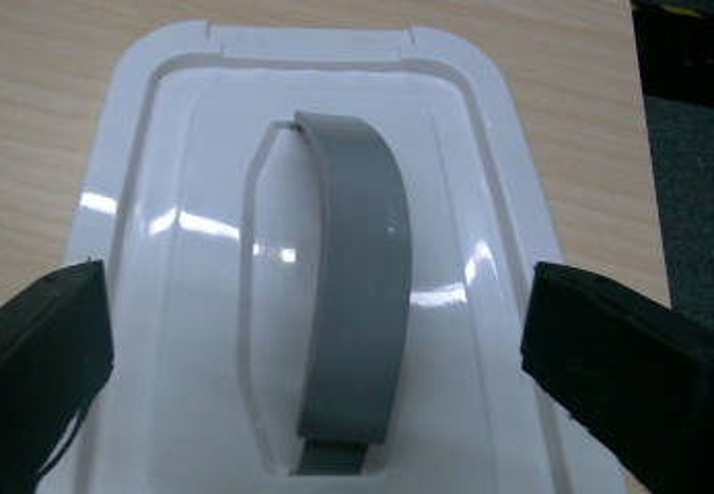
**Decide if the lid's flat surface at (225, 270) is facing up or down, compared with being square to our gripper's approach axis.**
up

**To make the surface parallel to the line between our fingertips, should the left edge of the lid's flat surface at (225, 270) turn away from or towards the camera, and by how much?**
turn it away from the camera by 2 deg

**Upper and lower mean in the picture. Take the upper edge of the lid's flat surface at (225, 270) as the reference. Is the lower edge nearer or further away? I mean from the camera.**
nearer

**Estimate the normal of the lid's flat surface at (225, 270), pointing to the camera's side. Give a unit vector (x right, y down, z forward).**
x=0.20, y=-0.39, z=-0.90

